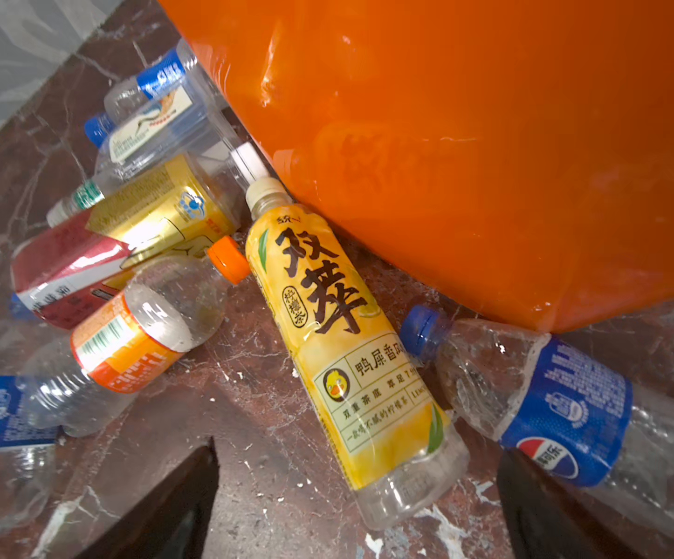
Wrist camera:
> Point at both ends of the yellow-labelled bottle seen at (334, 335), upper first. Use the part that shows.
(259, 179) and (419, 510)
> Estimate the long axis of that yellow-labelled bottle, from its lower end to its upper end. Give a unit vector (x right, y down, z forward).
[-0.45, -0.80, 0.40]
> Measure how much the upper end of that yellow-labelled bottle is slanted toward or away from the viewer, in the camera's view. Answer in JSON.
{"direction": "away", "degrees": 20}
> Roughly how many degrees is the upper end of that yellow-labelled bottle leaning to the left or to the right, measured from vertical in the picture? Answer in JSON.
{"direction": "left", "degrees": 26}
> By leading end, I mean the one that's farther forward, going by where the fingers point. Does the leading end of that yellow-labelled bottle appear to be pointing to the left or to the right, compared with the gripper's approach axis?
left
